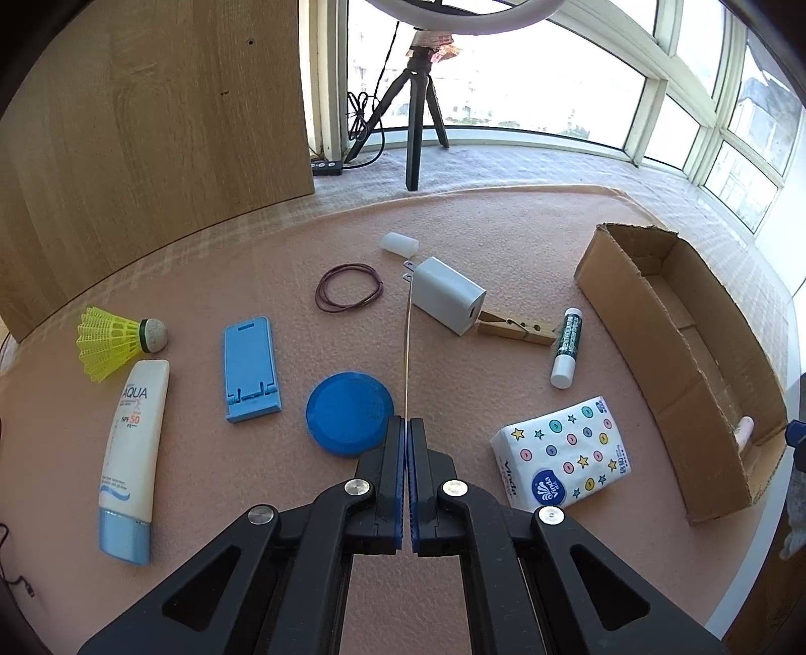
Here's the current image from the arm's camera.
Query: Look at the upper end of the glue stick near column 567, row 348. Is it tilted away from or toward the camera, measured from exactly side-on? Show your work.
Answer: Ends: upper column 573, row 307; lower column 560, row 388
Axis, lower to upper (right, down, forward): x=0.45, y=-0.70, z=0.55
Result: away from the camera
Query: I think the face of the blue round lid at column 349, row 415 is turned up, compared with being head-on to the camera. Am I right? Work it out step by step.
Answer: Normal (right, down, forward): x=0.04, y=-0.60, z=-0.80
Result: yes
